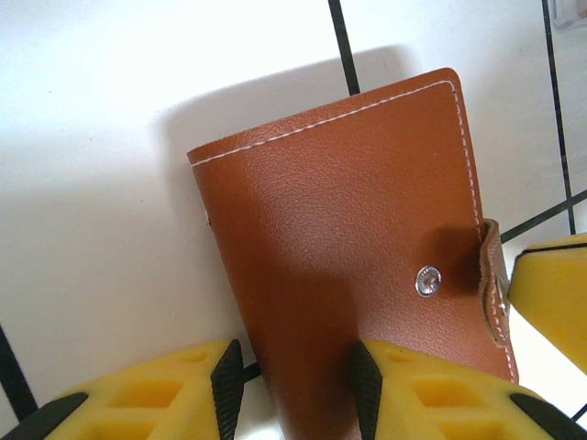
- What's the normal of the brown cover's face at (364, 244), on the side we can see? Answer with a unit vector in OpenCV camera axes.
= [0.38, 0.07, -0.92]
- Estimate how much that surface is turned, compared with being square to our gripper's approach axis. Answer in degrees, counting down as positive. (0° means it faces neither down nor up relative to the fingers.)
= -22
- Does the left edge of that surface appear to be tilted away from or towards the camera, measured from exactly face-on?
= Towards.
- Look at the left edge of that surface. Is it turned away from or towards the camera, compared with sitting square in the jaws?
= Towards.
